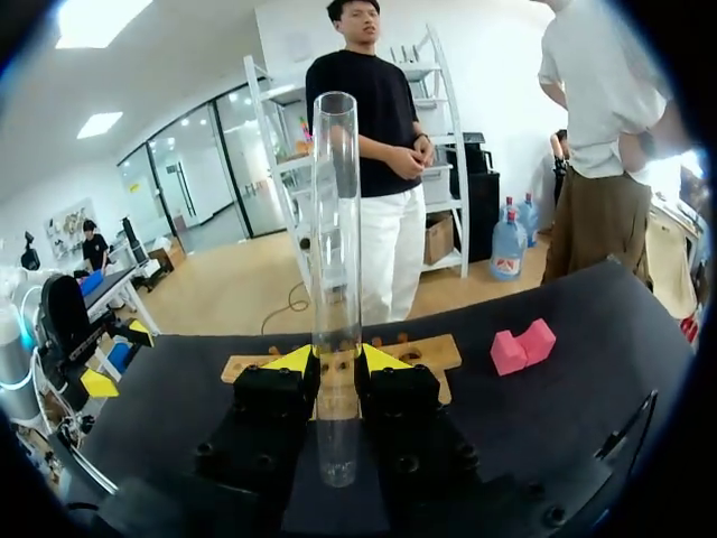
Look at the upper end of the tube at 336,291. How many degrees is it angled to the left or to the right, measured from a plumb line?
16° right.
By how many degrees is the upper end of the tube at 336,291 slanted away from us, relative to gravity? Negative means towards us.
34
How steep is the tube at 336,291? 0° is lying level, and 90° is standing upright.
53°.
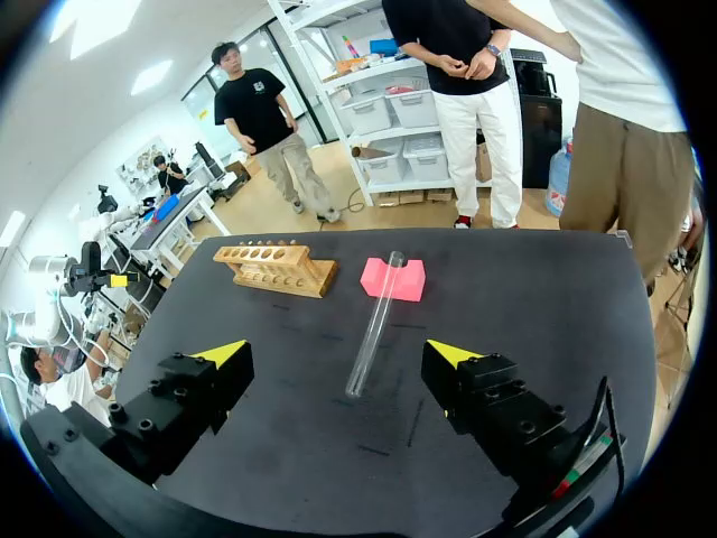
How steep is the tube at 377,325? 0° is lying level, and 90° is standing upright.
8°.
